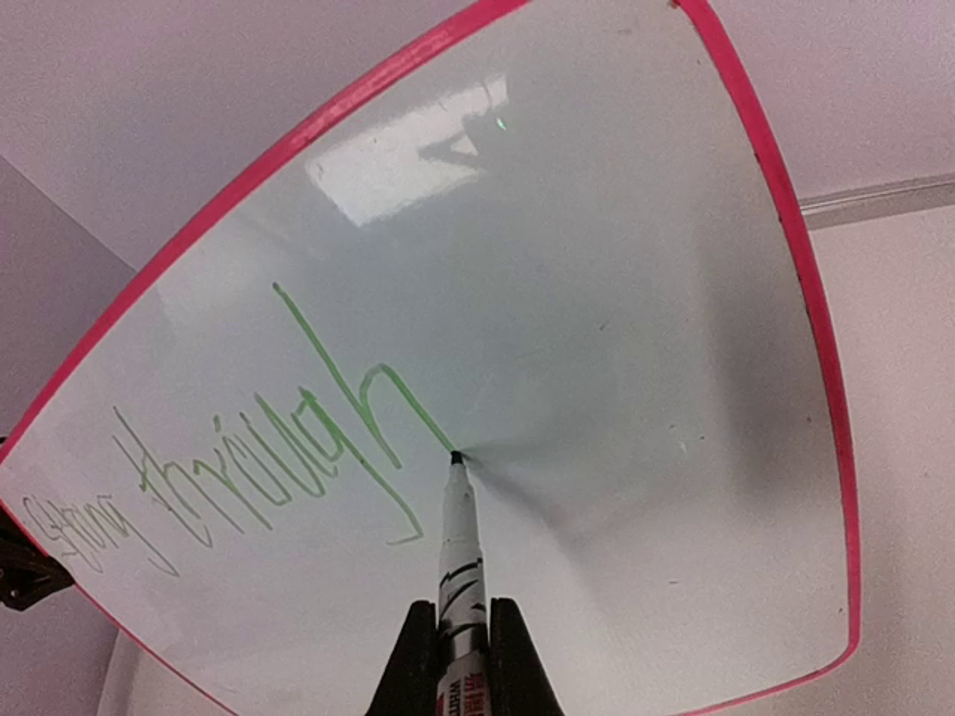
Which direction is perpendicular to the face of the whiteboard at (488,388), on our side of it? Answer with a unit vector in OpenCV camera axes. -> x=-0.14, y=0.47, z=-0.87
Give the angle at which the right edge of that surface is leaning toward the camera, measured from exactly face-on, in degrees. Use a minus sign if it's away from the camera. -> 8
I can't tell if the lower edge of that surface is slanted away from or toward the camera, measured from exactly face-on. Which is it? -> Away
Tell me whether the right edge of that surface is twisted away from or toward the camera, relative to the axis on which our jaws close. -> Toward
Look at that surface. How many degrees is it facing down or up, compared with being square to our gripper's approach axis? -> Down by 2°
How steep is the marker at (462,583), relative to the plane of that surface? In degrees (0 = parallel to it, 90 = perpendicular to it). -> 71°
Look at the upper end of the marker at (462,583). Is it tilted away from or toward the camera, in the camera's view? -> Away
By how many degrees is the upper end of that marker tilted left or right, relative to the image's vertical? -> Left by 1°
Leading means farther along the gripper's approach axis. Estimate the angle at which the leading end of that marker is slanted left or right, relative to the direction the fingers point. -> Left by 1°
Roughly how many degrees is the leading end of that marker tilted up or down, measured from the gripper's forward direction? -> Down by 13°
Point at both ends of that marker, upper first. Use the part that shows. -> (459,451) and (465,715)
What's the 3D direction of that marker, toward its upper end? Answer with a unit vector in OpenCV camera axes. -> x=-0.04, y=-0.22, z=0.97
